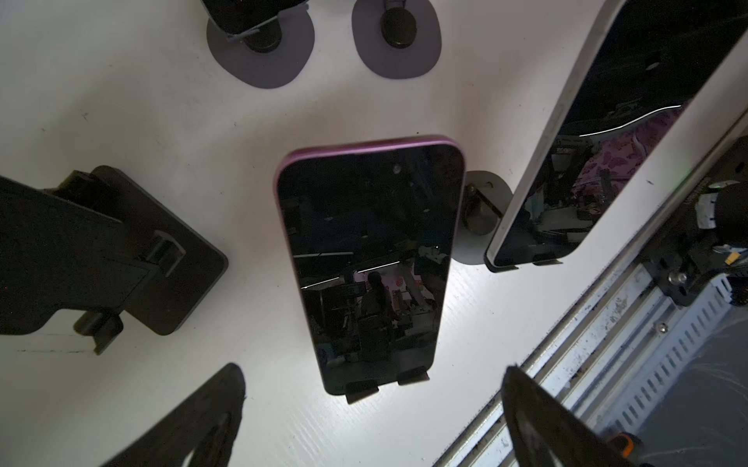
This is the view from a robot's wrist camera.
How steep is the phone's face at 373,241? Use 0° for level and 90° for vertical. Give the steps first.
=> Normal (right, down, forward): (0.22, 0.57, -0.79)
Up: (0.16, -0.03, -0.99)
Result: 37 degrees.
